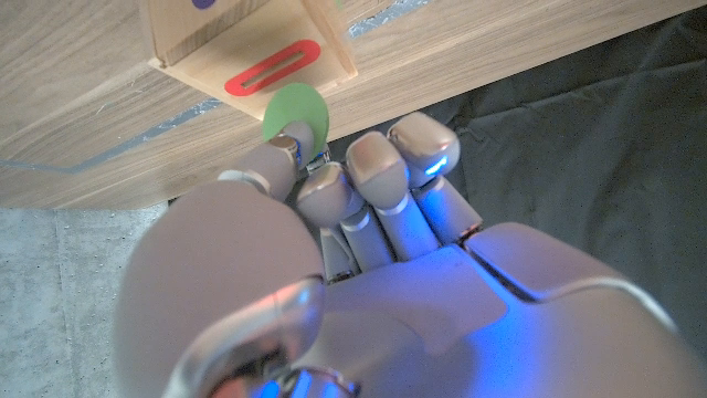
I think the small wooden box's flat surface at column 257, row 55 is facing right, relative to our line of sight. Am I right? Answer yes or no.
yes

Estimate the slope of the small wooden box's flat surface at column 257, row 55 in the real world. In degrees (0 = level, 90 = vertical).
1°

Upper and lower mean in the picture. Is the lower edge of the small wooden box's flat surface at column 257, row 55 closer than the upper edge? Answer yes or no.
no

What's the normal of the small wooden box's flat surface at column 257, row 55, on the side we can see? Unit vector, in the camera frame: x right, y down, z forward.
(0.27, 0.96, -0.11)

